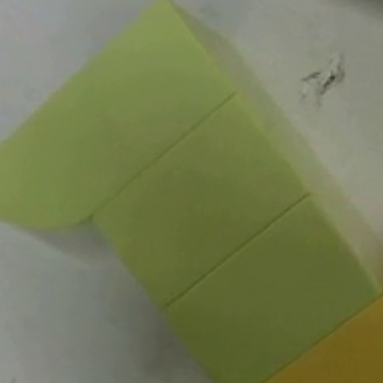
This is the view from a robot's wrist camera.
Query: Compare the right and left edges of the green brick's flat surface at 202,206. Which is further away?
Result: Left.
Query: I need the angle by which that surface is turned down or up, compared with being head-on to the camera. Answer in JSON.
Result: {"direction": "down", "degrees": 1}
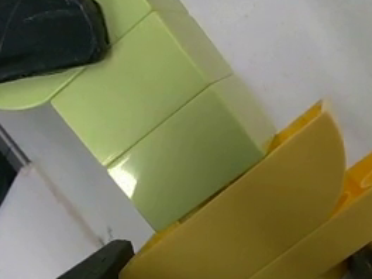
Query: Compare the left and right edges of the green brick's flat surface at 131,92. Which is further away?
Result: Left.
